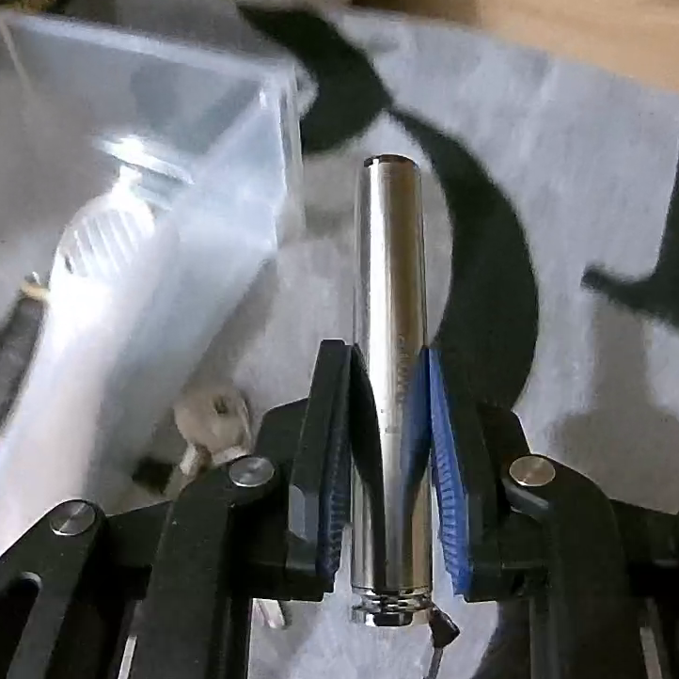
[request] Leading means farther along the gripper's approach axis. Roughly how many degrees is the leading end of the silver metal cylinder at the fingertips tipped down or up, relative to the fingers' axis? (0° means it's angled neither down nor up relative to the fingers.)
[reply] Up by 48 degrees.
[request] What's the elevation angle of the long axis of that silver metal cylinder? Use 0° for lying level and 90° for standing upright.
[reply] 11 degrees.
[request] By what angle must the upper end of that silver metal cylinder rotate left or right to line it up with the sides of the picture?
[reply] 0 degrees.
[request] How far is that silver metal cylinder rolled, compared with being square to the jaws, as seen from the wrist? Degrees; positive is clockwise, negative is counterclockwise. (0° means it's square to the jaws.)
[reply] 0
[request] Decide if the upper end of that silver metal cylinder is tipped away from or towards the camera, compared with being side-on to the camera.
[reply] Away from the camera.
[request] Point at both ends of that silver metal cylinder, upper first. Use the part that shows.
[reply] (390, 155) and (393, 625)
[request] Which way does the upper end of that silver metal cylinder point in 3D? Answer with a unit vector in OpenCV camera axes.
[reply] (0.03, -0.96, 0.27)
